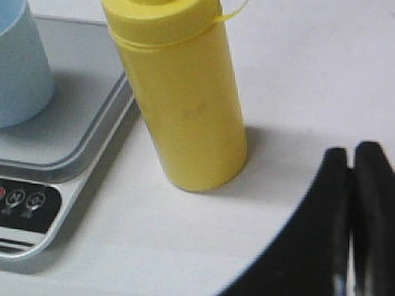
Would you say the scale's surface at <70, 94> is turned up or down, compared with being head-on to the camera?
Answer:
up
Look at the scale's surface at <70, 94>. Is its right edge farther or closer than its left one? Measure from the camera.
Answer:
closer
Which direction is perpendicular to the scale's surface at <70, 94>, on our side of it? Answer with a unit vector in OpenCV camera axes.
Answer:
(-0.20, -0.58, -0.79)
